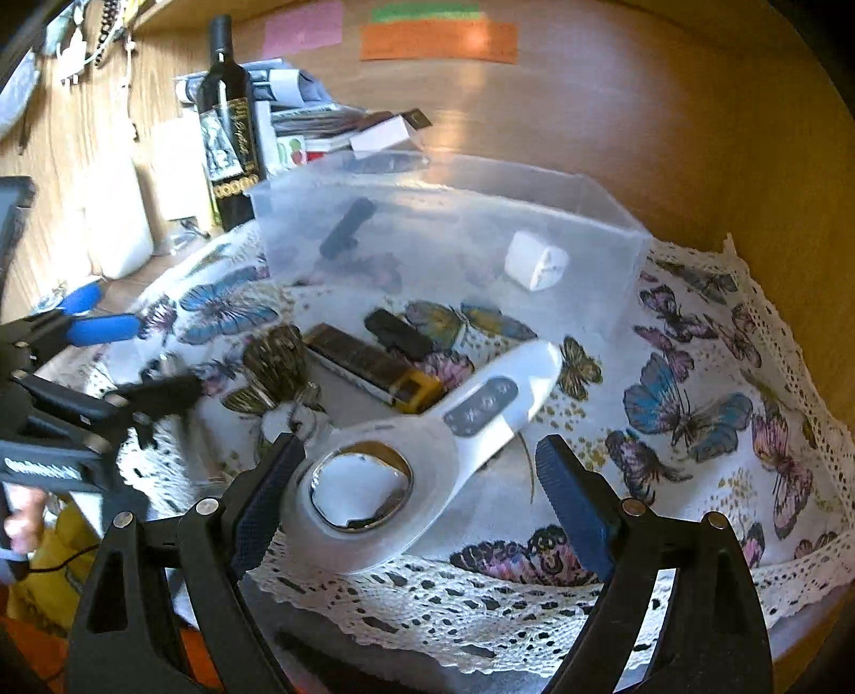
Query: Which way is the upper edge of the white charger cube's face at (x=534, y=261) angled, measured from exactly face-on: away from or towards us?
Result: towards
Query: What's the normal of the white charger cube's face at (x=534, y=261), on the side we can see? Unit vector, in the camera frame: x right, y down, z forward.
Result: x=-0.23, y=0.71, z=-0.66
